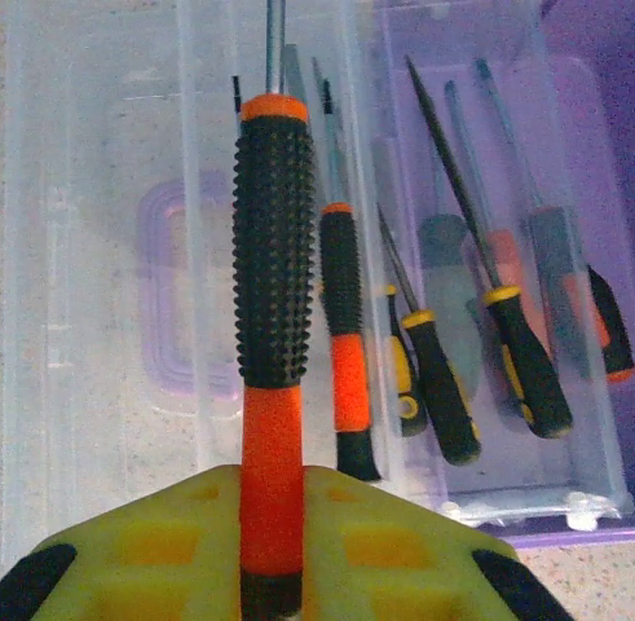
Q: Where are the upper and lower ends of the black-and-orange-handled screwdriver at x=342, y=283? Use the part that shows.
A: x=325, y=80 and x=357, y=481
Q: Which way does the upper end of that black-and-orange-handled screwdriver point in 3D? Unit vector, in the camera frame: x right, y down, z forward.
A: (-0.06, -0.98, 0.21)
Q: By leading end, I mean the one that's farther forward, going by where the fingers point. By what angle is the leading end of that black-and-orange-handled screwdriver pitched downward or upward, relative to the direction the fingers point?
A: 50 deg upward
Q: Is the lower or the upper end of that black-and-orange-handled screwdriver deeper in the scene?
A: the upper end
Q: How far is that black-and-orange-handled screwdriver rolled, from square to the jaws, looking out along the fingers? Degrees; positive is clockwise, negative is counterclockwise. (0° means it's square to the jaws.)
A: -4
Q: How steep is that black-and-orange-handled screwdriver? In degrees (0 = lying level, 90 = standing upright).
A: 4 deg
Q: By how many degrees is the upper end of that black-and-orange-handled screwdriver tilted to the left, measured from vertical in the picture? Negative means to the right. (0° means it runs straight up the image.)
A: 5
